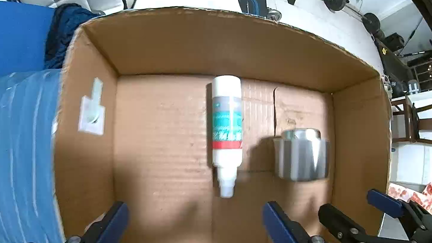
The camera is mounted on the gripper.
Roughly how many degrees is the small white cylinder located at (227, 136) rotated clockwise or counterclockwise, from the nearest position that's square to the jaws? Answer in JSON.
{"direction": "none", "degrees": 0}
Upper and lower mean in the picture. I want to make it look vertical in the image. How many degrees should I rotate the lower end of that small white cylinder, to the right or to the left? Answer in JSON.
{"turn": "right", "degrees": 1}
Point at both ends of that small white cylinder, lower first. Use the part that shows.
(224, 197) and (228, 75)
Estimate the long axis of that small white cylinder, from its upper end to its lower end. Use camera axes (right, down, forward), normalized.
[-0.02, 1.00, -0.03]
